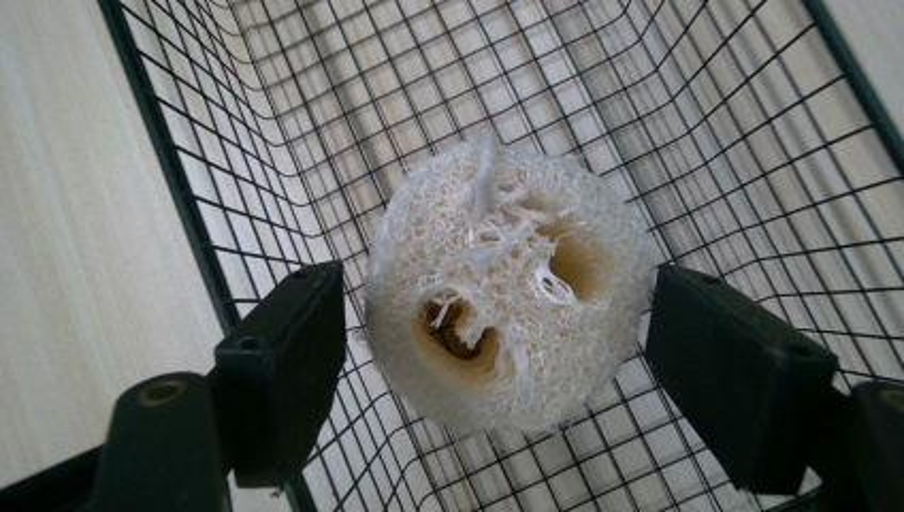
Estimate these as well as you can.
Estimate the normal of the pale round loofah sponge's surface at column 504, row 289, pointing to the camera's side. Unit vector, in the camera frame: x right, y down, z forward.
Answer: x=0.04, y=0.11, z=-0.99
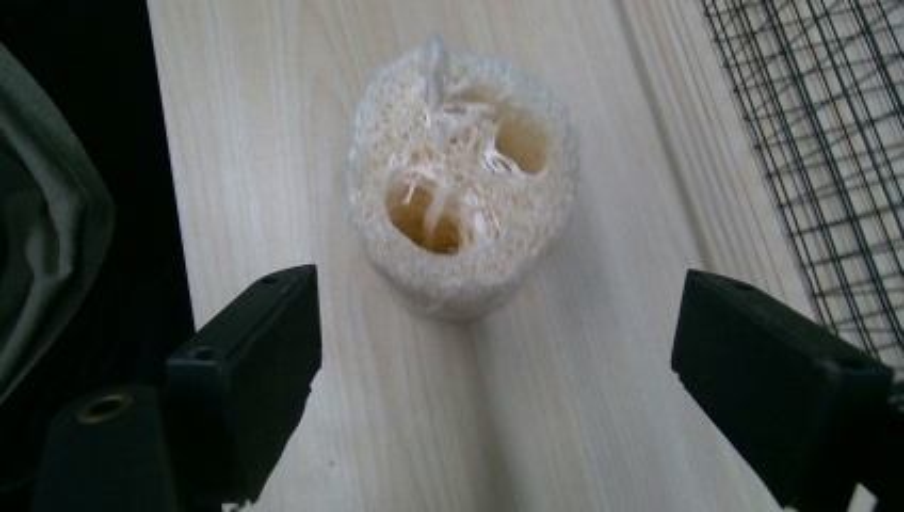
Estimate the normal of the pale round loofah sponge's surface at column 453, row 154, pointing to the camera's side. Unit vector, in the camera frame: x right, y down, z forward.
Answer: x=0.08, y=-0.02, z=-1.00
